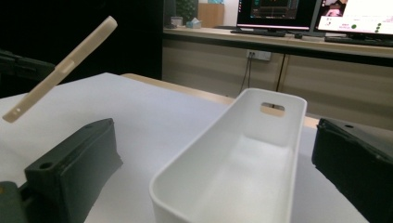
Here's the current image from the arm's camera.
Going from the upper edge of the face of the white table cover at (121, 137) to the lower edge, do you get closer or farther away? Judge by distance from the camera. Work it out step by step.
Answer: Normal (right, down, forward): [0.03, -0.89, -0.45]
Result: closer
